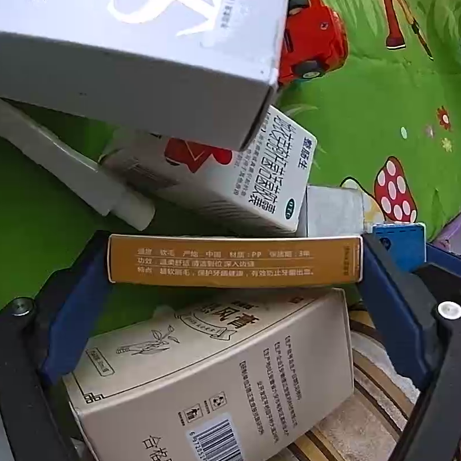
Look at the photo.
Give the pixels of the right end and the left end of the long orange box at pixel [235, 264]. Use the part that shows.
[363, 259] and [106, 258]
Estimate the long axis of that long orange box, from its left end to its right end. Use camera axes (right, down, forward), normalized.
[1.00, 0.01, 0.05]
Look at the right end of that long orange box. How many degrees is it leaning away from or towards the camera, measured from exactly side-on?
away by 5 degrees
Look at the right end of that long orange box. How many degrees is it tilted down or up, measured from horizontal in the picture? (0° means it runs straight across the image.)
0 degrees
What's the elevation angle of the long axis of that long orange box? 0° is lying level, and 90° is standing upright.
30 degrees
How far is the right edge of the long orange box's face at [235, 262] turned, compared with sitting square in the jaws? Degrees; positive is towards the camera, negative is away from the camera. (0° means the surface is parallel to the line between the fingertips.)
-3
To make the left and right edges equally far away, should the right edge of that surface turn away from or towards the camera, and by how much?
turn it towards the camera by 4 degrees
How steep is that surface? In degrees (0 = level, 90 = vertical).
30 degrees
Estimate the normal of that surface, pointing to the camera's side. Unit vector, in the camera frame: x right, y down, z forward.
[0.05, -0.01, -1.00]
